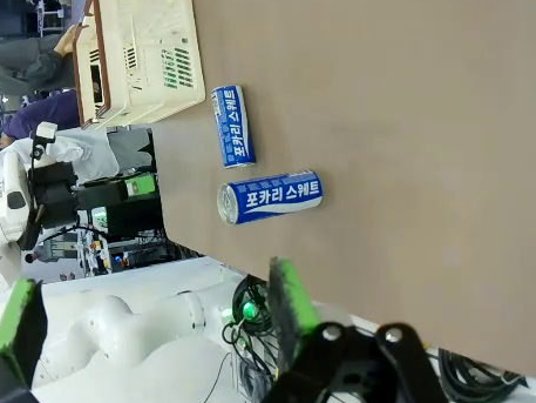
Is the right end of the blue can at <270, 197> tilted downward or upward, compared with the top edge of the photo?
Up.
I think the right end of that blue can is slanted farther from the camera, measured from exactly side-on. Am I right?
Yep.
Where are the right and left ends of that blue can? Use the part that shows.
<322, 187> and <218, 206>
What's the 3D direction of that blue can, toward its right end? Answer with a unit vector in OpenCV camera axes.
[0.89, -0.16, 0.43]
